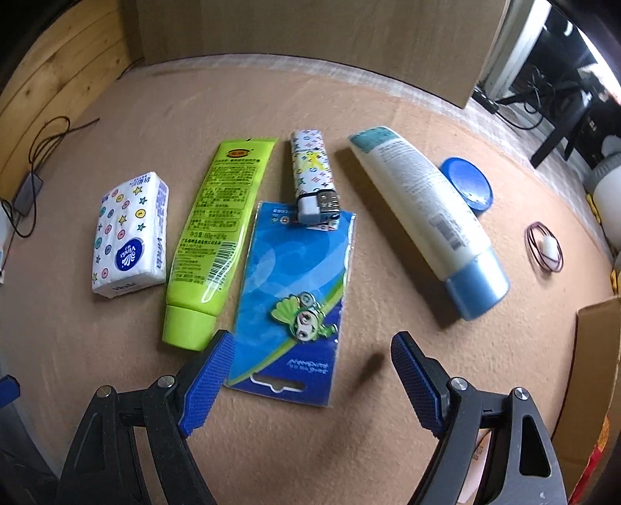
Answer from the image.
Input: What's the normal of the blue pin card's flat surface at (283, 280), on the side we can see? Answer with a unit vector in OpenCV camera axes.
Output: x=0.00, y=-0.38, z=-0.92
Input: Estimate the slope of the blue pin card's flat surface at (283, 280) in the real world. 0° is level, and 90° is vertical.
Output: 2 deg
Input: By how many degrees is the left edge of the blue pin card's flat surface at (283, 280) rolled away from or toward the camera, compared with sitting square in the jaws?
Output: 0 deg
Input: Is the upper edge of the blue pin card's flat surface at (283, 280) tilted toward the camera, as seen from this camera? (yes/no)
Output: No
